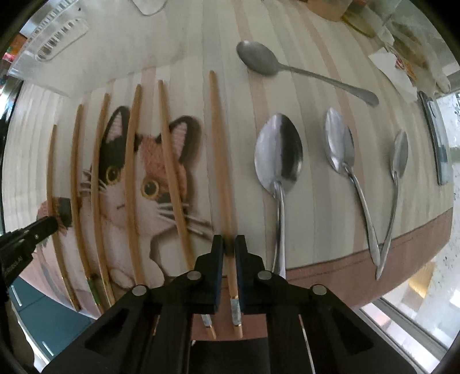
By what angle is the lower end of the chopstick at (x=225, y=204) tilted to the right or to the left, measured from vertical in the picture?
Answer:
right by 5°
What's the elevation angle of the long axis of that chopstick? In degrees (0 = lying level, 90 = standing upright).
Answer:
1°
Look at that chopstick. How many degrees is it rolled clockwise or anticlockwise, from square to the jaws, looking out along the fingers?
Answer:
anticlockwise by 6°
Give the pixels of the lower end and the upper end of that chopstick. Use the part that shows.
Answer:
(x=239, y=338) and (x=213, y=70)
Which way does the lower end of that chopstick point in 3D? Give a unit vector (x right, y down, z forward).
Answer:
x=0.09, y=0.99, z=-0.04
